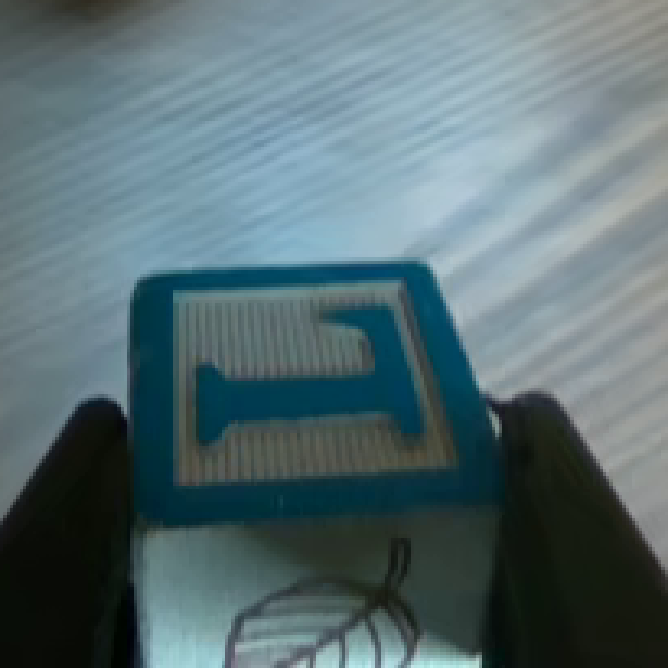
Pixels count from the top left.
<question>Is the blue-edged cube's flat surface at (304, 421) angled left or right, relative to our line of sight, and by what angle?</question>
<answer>right by 1°</answer>
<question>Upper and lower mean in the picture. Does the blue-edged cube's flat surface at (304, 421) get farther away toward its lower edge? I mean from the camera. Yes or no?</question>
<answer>no</answer>
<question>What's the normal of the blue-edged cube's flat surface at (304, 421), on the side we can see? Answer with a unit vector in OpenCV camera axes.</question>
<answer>(0.03, -0.72, -0.70)</answer>
